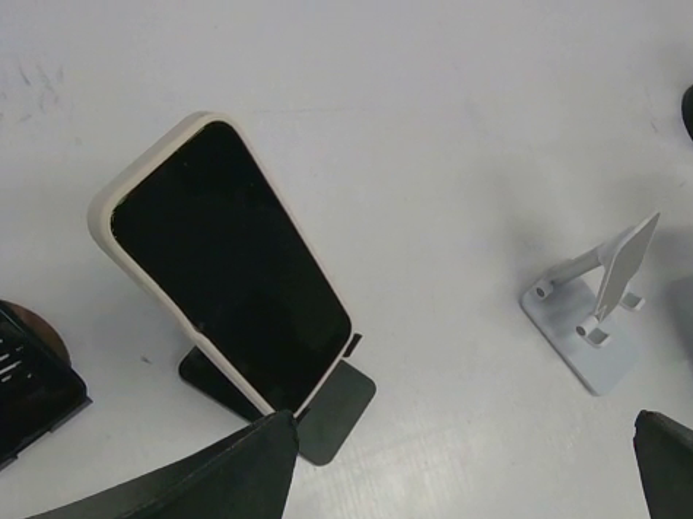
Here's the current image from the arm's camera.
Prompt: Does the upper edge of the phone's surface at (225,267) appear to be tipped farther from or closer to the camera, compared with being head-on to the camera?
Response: Closer.

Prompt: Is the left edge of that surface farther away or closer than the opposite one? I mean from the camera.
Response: Closer.

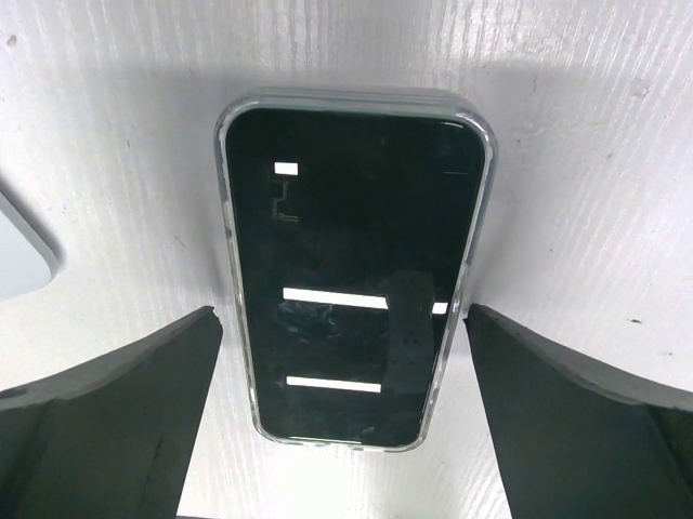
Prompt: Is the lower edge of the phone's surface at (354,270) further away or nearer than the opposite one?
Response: Further away.

